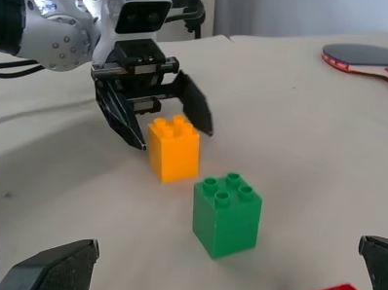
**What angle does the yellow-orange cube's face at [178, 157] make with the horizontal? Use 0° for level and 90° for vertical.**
89 degrees

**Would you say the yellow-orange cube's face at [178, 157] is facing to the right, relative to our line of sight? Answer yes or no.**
yes

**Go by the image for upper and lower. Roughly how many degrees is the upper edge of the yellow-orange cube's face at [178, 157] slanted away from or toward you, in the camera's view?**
27 degrees toward

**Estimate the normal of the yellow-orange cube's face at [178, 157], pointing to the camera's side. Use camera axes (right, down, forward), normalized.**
[0.41, 0.40, -0.82]

